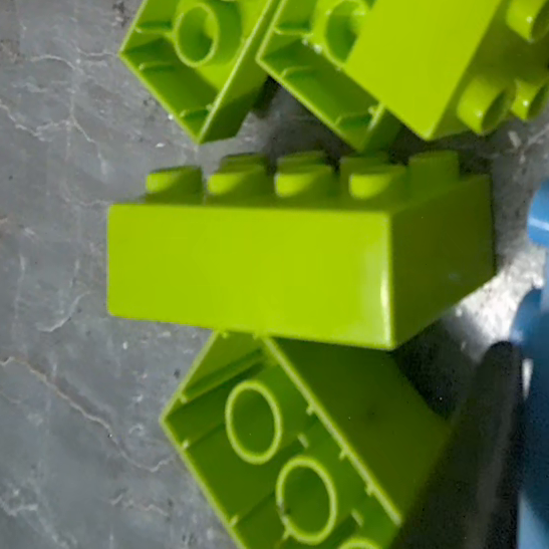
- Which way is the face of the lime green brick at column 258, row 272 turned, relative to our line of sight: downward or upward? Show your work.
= Normal (right, down, forward): x=-0.71, y=0.25, z=-0.66
Result: Down.
